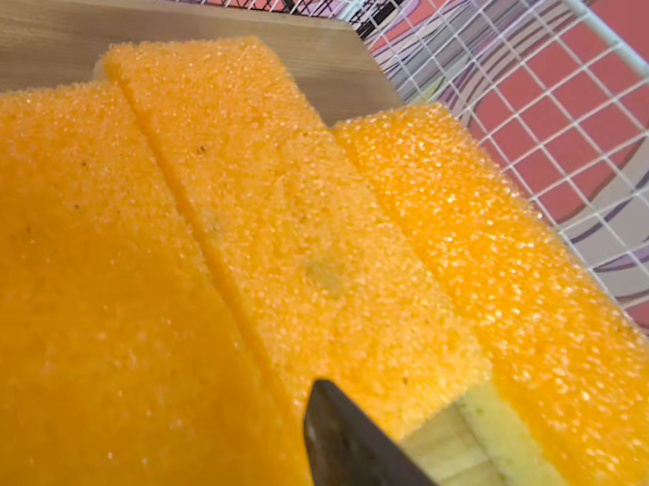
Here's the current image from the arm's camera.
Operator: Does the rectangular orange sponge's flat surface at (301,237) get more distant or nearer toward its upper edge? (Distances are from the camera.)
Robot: More distant
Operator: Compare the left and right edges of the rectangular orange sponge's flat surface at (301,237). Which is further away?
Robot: The right edge
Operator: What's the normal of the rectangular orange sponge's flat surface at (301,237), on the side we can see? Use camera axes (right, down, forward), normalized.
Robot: [0.59, -0.45, -0.67]
